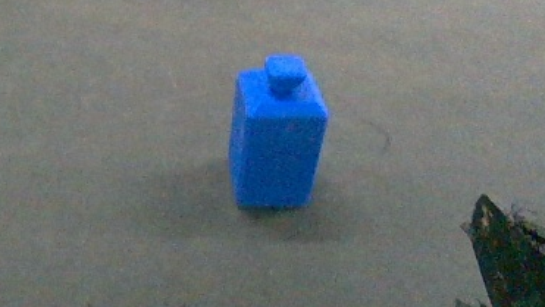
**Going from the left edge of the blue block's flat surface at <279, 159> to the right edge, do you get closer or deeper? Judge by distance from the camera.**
Deeper

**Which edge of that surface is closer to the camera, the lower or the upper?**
Upper

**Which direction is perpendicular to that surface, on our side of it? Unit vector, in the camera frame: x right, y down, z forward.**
[0.18, 0.64, -0.75]

